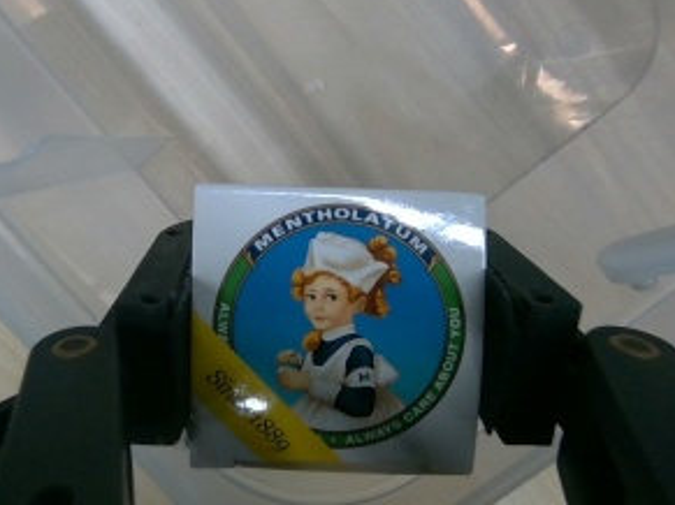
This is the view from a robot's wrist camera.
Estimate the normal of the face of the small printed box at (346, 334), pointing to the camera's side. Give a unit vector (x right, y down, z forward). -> x=0.13, y=-0.03, z=-0.99
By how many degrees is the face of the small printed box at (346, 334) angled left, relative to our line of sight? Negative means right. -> -9
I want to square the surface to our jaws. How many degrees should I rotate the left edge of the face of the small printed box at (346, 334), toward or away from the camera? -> turn it 1 deg away from the camera
